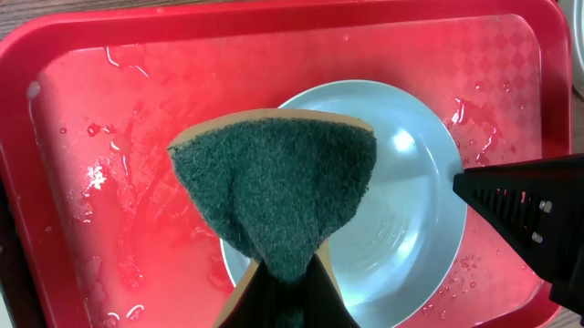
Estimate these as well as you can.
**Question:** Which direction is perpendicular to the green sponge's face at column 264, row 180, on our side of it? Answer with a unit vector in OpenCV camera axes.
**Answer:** [0.05, 0.03, -1.00]

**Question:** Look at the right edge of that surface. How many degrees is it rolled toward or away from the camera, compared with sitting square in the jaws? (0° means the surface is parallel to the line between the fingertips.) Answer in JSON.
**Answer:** {"direction": "away", "degrees": 3}

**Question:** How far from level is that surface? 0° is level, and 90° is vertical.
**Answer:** 12°

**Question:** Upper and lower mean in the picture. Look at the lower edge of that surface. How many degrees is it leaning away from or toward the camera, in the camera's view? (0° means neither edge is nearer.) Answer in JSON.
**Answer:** {"direction": "away", "degrees": 5}

